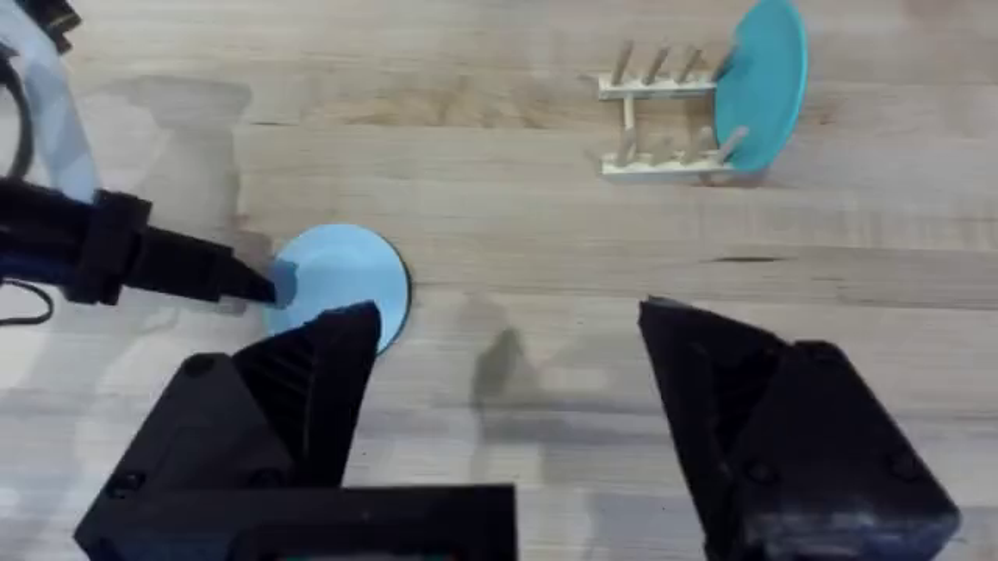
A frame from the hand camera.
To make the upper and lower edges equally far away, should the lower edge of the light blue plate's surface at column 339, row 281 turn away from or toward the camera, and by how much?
Turn it 9 degrees away from the camera
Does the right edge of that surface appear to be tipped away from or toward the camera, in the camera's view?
Toward
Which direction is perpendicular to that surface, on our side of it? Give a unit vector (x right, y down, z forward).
(-0.08, -0.14, -0.99)
